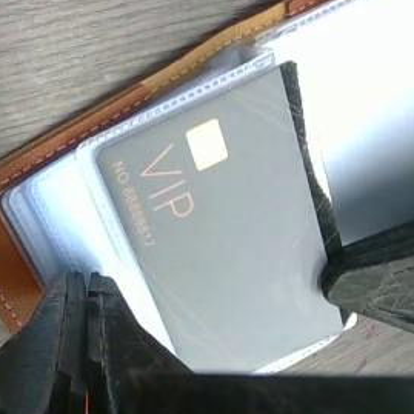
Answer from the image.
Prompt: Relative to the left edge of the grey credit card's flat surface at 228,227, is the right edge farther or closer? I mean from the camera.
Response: Farther

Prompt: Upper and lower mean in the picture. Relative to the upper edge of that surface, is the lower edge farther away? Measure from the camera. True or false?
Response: True

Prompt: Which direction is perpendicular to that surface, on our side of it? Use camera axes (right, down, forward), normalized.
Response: x=0.43, y=0.35, z=-0.83

